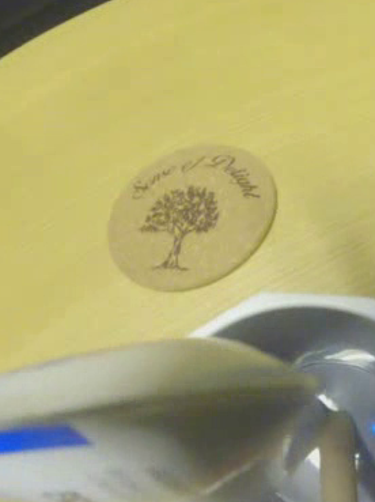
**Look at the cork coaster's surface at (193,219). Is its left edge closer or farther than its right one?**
farther

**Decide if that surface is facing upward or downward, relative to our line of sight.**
up

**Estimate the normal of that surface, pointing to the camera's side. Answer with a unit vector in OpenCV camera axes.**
[-0.32, -0.40, -0.86]

